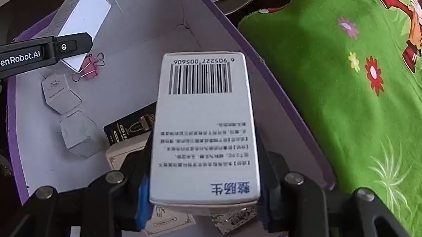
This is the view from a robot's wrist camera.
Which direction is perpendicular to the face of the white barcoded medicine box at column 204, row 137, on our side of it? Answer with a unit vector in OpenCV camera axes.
[-0.04, -0.44, -0.90]
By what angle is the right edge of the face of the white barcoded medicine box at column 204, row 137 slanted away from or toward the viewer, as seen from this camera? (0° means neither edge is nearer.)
4 degrees toward
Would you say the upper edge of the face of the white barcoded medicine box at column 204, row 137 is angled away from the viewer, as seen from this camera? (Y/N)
Y
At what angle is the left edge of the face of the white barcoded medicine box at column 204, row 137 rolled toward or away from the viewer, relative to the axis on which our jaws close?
4 degrees away
